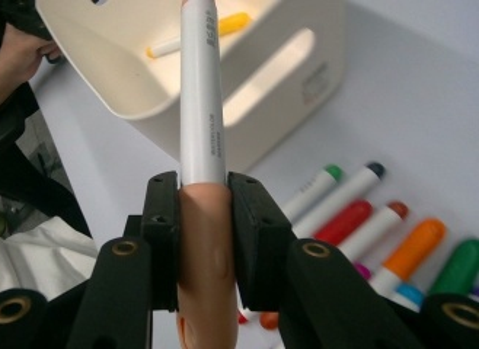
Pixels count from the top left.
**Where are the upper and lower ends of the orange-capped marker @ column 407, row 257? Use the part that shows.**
column 441, row 221 and column 376, row 291

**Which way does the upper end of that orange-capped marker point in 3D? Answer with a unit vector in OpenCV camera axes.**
[0.64, -0.77, 0.05]

